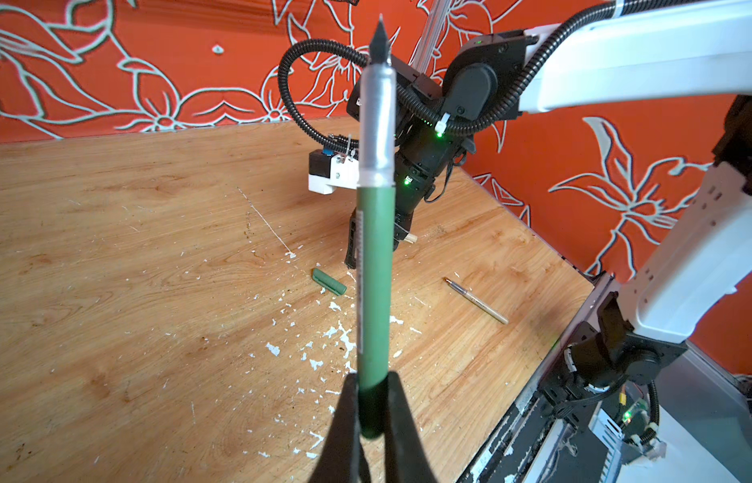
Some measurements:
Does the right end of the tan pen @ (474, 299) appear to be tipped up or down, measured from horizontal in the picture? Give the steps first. Ends: right (508, 323); left (443, 278)
Result: down
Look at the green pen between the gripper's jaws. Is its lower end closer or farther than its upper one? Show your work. Ends: lower (372, 437); upper (379, 18)
Axis, upper to lower (right, down, forward): x=-0.02, y=0.98, z=0.17
Result: farther
